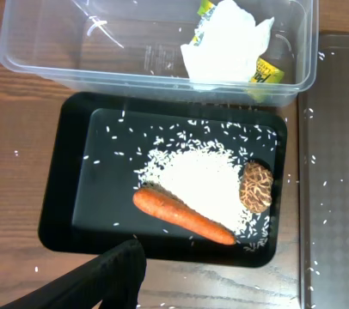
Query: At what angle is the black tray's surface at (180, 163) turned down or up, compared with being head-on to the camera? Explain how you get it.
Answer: Normal (right, down, forward): x=-0.29, y=-0.12, z=-0.95
Result: Up by 5°.
